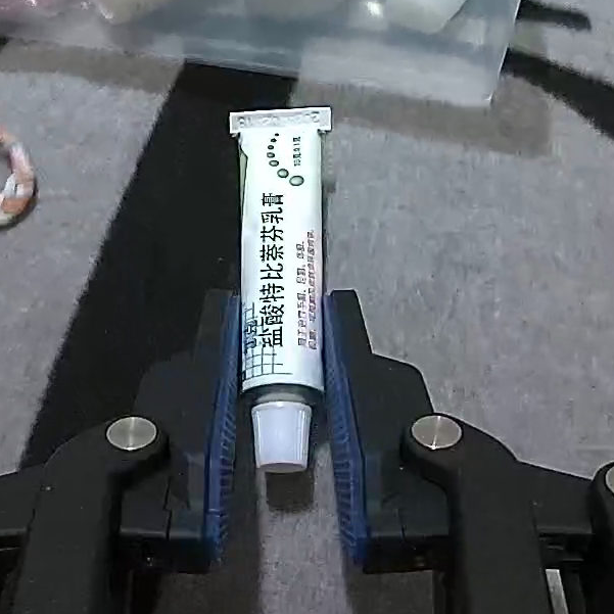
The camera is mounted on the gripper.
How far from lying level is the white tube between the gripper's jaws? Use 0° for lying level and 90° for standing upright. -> 6 deg.
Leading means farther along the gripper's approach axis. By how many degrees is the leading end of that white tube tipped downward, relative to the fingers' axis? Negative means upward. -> -39
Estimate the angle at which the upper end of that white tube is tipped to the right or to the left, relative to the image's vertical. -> 0 deg.
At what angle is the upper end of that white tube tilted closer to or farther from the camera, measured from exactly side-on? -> Farther by 27 deg.
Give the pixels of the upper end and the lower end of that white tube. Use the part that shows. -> <282, 107> and <279, 472>
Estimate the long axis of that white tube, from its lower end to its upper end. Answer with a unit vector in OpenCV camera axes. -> x=-0.01, y=-0.92, z=0.39
